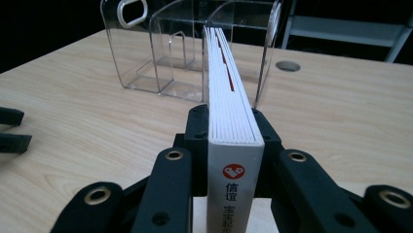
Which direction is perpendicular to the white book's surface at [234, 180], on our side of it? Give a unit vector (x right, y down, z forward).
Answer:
(-0.01, 0.47, -0.88)
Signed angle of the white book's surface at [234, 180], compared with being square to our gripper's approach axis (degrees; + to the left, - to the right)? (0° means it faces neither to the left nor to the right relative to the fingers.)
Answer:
1
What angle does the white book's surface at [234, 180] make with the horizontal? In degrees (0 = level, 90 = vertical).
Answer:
78°
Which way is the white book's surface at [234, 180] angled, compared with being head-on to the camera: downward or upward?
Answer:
down
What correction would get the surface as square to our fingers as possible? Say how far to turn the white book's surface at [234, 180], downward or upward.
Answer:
turn it up by 10°
